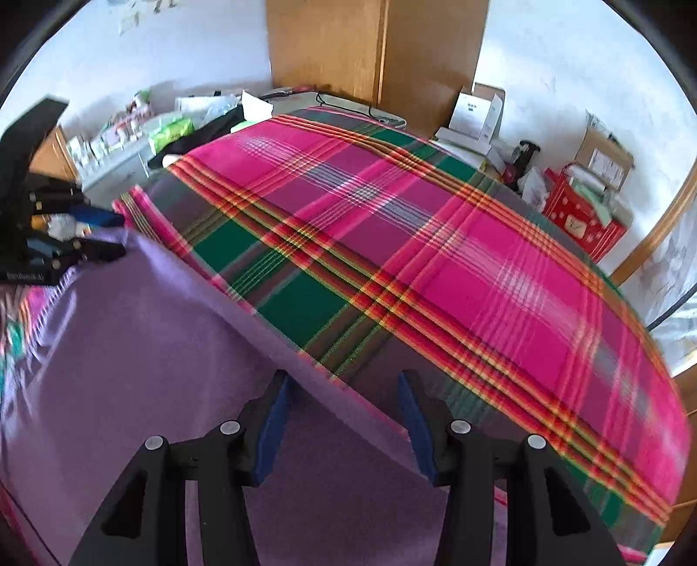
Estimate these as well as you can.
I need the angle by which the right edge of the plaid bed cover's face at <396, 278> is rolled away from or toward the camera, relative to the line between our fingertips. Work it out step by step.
Normal (right, down, forward): (0.03, -0.55, -0.84)
Line between the fingertips: (1.00, 0.00, 0.01)
Result: 1° away from the camera.

